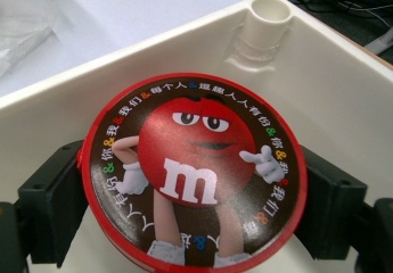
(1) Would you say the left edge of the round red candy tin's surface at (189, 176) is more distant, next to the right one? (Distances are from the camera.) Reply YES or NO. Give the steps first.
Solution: Normal (right, down, forward): x=0.18, y=-0.48, z=-0.86
Result: NO
